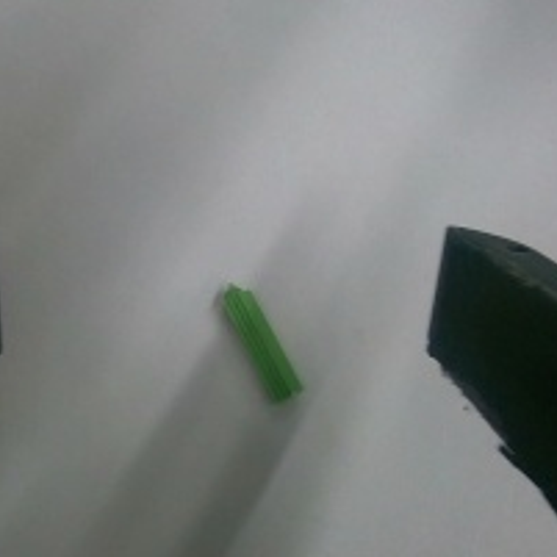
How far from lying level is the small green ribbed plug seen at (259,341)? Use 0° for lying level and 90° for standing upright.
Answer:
3°
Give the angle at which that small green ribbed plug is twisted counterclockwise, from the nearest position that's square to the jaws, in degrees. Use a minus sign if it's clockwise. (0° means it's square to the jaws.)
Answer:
30
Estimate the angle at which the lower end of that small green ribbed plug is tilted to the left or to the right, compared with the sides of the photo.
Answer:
28° to the right
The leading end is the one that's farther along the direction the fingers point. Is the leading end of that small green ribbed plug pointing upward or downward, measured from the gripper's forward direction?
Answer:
Upward
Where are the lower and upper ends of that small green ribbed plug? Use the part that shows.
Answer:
(290,400) and (229,284)
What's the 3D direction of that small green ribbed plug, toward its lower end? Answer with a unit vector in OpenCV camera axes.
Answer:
x=0.47, y=0.88, z=-0.04
